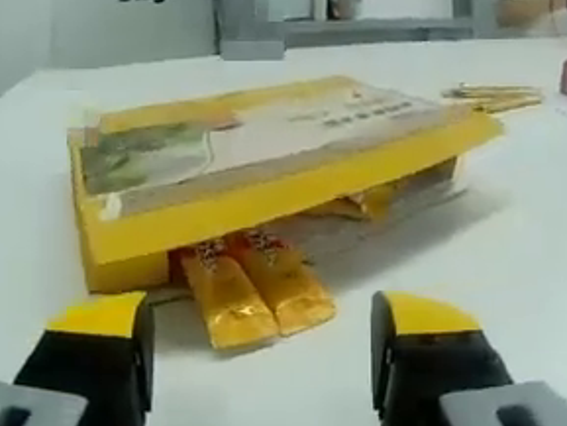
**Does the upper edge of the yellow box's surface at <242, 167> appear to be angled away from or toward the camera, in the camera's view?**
Away from the camera.

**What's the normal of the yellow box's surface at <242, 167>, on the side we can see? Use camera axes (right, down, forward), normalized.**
x=-0.05, y=-0.87, z=-0.49

